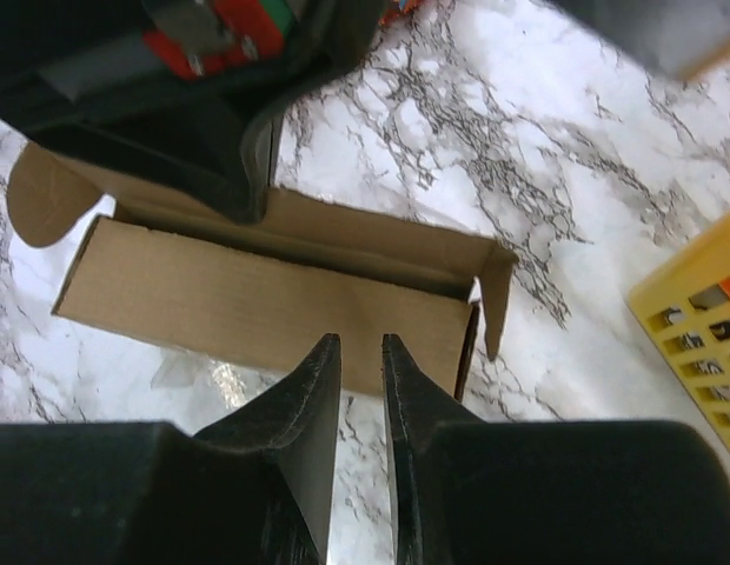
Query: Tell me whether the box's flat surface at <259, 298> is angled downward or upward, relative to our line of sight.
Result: up
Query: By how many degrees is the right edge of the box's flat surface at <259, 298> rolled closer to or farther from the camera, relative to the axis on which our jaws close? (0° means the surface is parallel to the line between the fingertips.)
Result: 2° closer
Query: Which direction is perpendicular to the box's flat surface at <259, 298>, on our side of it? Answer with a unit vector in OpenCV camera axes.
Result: [-0.07, -0.22, -0.97]
